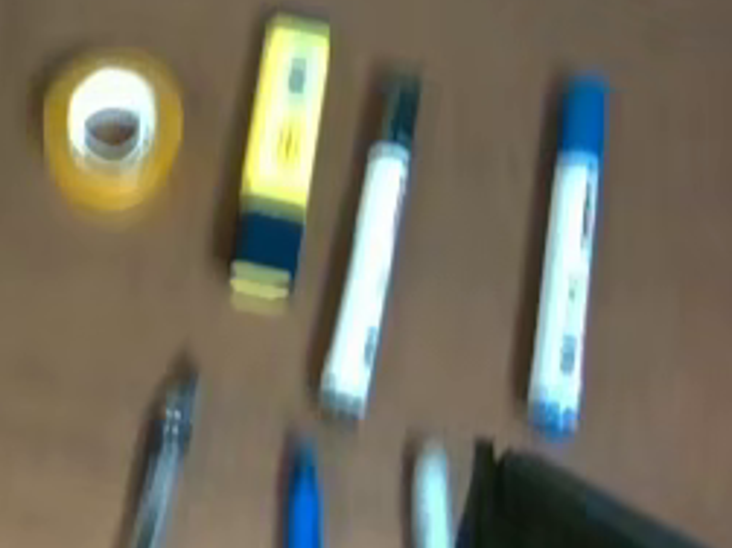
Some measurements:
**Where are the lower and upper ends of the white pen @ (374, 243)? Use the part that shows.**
(340, 414) and (407, 74)

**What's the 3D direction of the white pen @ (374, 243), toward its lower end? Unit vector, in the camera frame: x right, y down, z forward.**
(-0.19, 0.92, -0.35)

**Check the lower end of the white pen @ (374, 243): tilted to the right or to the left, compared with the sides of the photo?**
To the left.

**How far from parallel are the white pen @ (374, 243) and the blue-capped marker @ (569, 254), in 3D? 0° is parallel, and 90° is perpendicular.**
1°.

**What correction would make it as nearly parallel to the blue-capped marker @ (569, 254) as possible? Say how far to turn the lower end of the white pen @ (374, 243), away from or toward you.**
Turn it away from me by 1°.

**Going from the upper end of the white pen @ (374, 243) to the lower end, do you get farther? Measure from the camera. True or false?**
False.

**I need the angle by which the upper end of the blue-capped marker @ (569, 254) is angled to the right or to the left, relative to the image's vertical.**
To the right by 7°.

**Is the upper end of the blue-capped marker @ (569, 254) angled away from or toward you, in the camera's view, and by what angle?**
Away from me by 23°.

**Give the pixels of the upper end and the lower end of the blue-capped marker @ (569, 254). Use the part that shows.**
(589, 76) and (548, 434)

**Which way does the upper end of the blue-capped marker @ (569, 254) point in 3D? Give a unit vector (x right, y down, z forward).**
(0.19, -0.92, 0.34)

